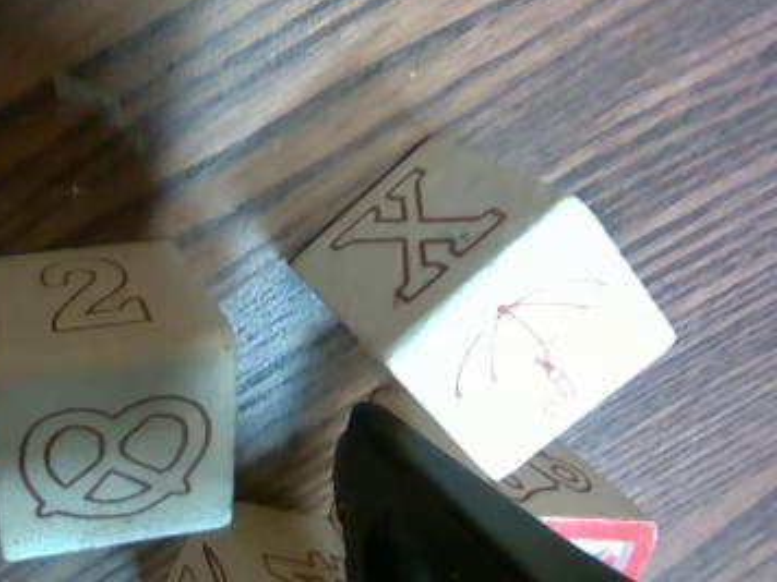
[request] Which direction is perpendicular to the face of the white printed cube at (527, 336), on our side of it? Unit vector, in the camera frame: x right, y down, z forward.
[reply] [0.47, 0.42, -0.78]
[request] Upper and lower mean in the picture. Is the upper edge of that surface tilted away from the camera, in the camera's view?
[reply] no
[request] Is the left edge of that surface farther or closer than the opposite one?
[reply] closer
